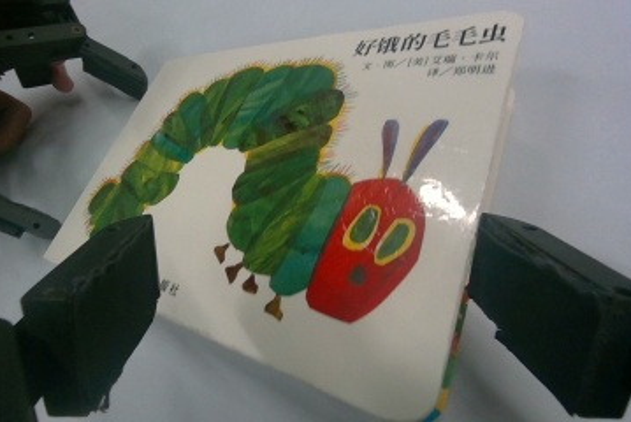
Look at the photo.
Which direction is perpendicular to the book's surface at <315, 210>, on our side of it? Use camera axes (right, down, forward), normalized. [-0.39, -0.43, -0.81]
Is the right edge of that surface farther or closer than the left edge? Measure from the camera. Closer
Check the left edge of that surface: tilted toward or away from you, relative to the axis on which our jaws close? Away
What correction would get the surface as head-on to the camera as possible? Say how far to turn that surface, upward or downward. Turn it down by 28 degrees
